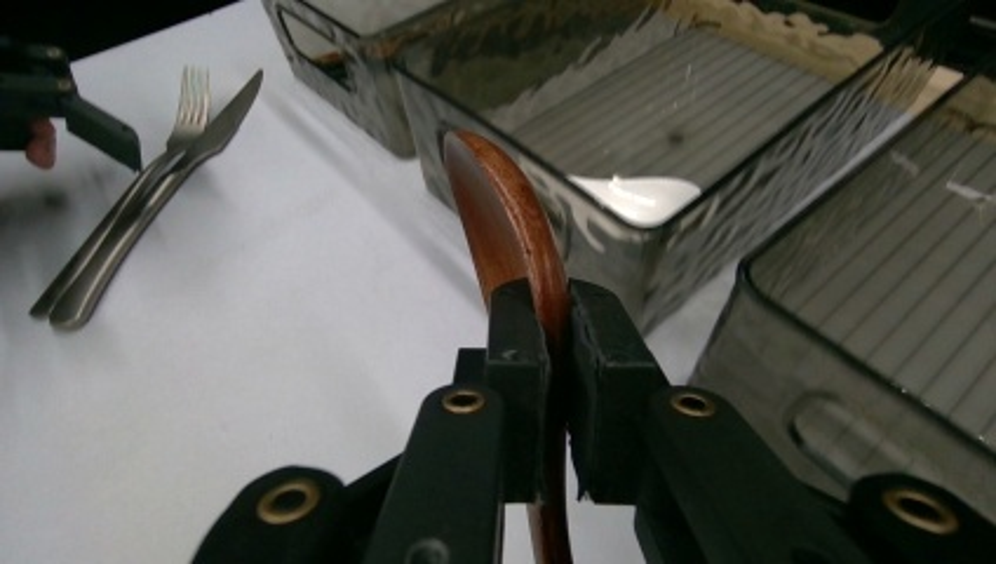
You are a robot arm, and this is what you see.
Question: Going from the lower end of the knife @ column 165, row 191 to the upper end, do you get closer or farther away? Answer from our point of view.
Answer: Farther away

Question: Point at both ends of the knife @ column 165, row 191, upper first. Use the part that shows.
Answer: column 265, row 75 and column 50, row 324

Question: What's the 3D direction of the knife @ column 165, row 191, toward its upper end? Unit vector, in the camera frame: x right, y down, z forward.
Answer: [0.22, -0.79, 0.57]

